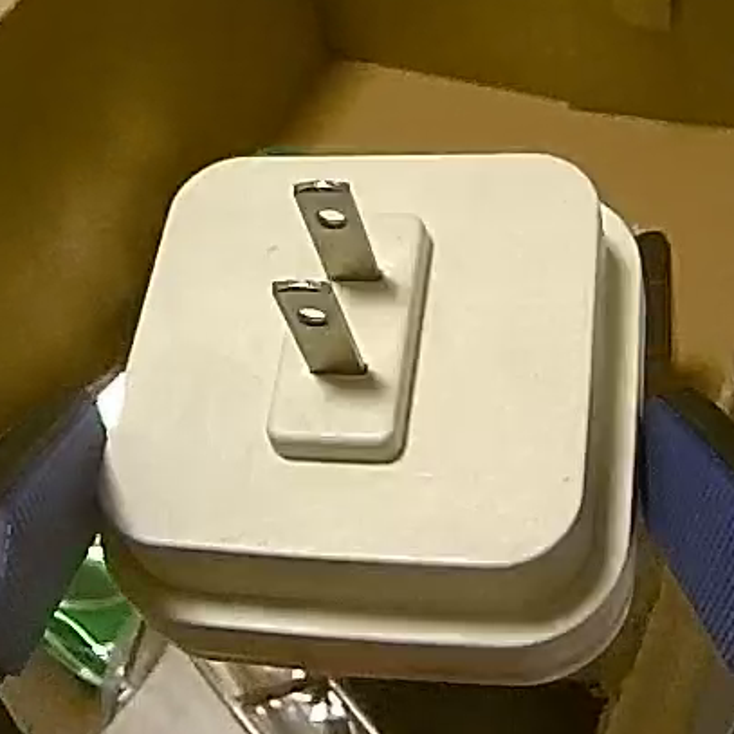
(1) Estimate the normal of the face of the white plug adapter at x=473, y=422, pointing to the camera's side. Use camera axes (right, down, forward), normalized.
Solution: [-0.18, -0.51, -0.84]
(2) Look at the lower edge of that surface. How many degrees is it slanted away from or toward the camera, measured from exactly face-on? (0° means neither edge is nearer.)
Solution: 28 deg toward
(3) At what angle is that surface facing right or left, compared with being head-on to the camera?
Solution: 7 deg left
